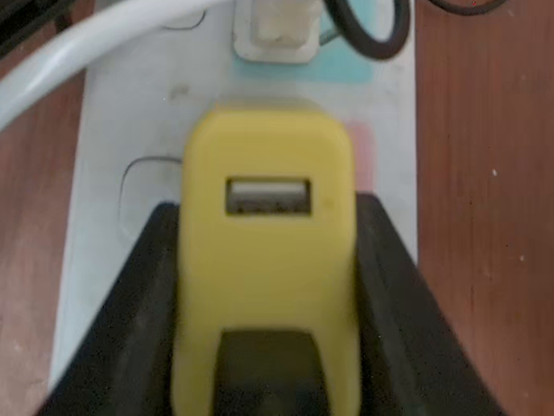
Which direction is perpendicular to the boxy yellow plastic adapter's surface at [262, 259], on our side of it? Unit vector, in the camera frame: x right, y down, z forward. [0.03, 0.23, -0.97]
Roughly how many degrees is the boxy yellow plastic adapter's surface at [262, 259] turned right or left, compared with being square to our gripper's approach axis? 3° right
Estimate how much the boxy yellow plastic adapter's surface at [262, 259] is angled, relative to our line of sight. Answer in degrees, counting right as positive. 0
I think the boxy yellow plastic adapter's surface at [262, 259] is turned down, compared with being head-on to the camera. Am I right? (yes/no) yes
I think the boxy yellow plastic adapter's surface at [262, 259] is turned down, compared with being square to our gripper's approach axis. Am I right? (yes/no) no
